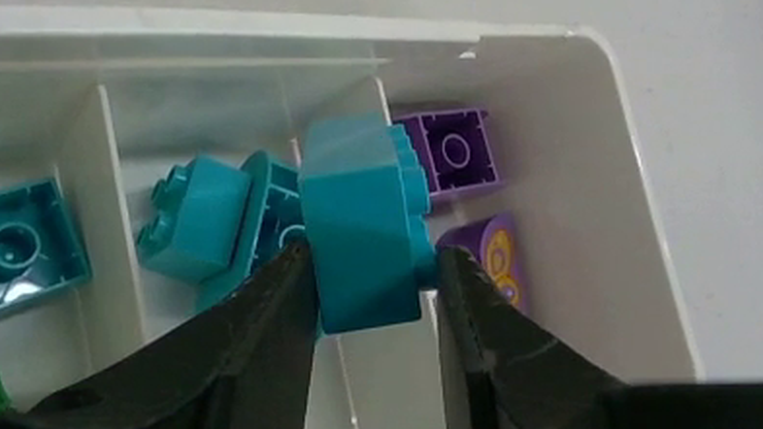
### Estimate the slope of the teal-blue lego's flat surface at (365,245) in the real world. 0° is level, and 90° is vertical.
44°

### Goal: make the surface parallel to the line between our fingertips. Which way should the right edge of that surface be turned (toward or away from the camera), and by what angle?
turn it 3° away from the camera

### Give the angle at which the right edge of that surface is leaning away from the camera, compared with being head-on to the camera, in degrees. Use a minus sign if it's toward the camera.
-7

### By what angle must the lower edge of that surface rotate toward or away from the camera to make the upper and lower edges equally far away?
turn it 11° toward the camera

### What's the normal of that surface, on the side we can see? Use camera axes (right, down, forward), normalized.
x=-0.10, y=0.16, z=-0.98

